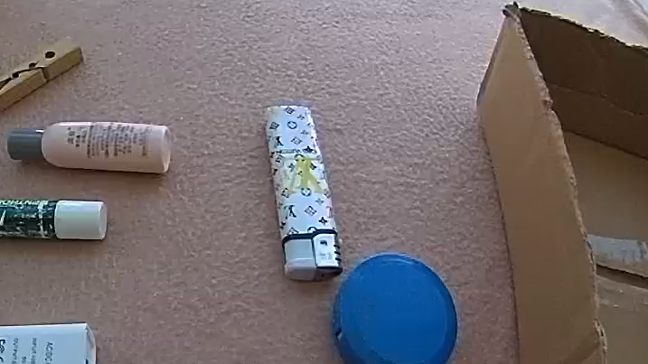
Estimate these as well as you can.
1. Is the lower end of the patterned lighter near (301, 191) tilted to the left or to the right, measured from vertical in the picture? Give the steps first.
Ends: lower (314, 279); upper (283, 103)
Result: Right.
